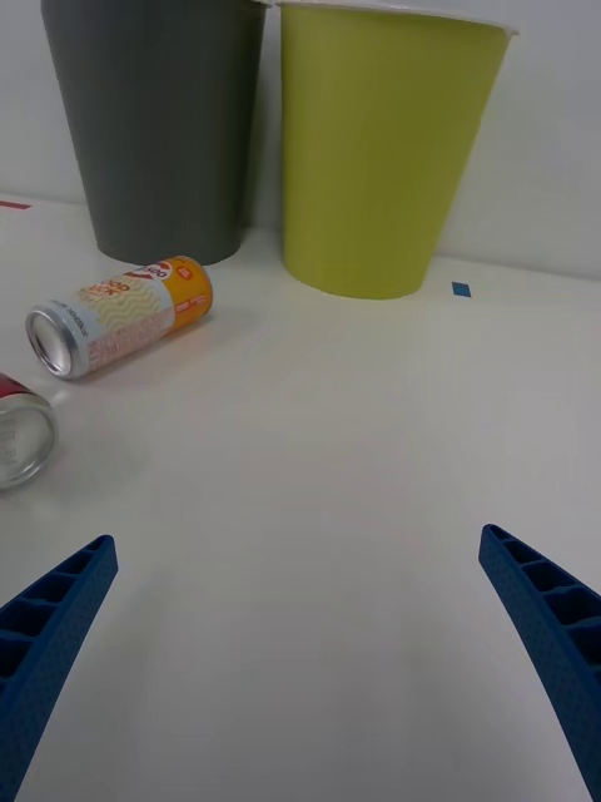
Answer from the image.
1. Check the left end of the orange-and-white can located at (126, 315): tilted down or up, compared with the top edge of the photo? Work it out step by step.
Ends: left (37, 354); right (209, 279)
Result: down
